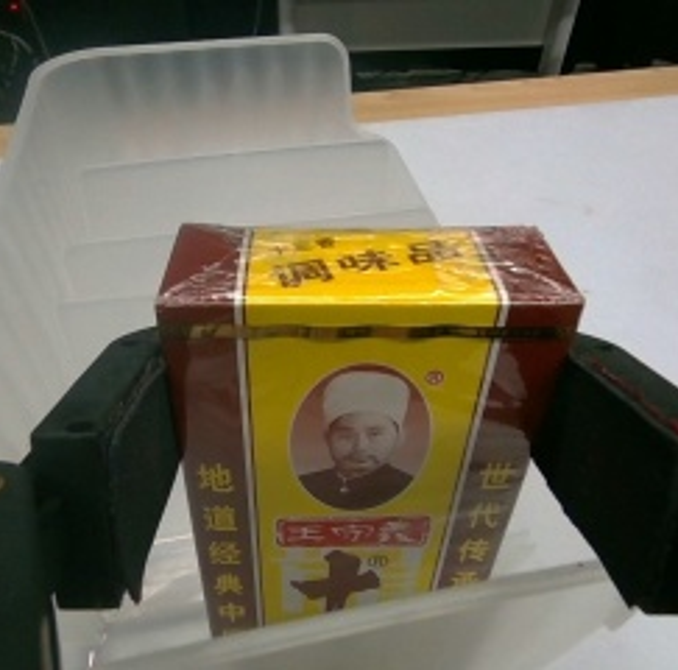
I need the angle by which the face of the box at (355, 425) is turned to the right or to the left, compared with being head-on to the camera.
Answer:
8° right
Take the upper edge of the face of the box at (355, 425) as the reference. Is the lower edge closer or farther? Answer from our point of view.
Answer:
farther
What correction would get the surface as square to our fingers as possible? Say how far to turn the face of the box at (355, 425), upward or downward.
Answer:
turn it 16° up
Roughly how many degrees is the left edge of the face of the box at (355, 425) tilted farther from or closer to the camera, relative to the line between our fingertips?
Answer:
2° closer
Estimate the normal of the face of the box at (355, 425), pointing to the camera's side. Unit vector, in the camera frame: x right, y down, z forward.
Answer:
[0.08, 0.55, -0.83]
